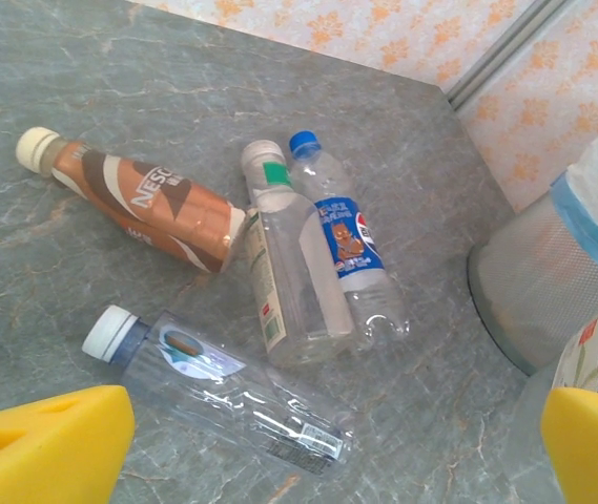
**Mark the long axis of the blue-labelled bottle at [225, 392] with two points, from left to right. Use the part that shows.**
[93, 326] and [352, 455]

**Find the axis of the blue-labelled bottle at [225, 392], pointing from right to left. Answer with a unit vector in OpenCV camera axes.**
x=-0.85, y=-0.51, z=-0.12

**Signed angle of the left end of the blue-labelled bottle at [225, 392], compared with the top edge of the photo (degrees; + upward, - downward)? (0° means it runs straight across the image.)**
26

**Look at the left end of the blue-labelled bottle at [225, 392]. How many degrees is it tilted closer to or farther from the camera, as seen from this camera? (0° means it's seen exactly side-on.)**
closer by 9°

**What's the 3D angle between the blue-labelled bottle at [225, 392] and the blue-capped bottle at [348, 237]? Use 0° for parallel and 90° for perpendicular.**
50°

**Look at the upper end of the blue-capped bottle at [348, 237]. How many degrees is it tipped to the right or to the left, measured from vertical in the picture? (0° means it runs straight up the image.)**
left by 23°

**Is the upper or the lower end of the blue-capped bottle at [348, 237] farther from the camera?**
upper

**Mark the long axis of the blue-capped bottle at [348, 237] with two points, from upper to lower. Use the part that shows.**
[303, 130] and [392, 343]

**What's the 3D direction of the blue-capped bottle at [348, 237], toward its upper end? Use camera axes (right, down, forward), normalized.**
x=-0.31, y=-0.86, z=0.42

